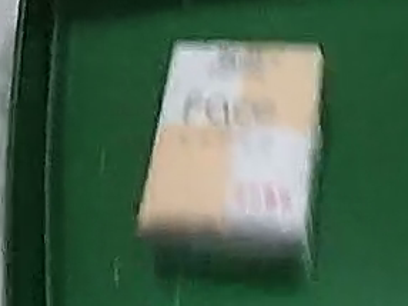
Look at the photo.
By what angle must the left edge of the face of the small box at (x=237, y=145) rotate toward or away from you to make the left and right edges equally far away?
turn it 5 degrees toward me

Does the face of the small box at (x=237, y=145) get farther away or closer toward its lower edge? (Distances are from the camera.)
closer

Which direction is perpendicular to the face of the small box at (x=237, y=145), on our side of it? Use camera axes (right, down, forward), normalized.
[-0.10, -0.55, -0.83]

